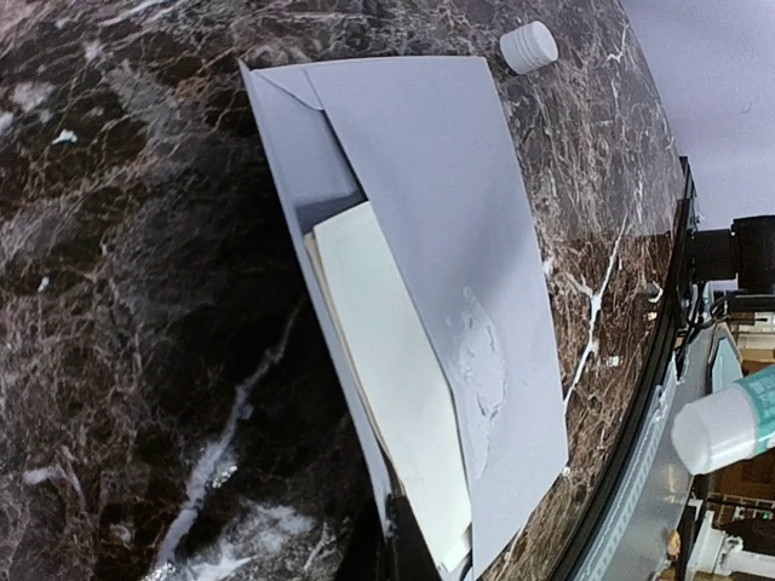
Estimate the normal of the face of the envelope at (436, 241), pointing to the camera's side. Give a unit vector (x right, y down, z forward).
(0.65, -0.05, -0.76)
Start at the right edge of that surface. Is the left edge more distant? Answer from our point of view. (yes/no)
no
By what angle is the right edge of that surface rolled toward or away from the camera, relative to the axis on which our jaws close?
away from the camera by 40 degrees
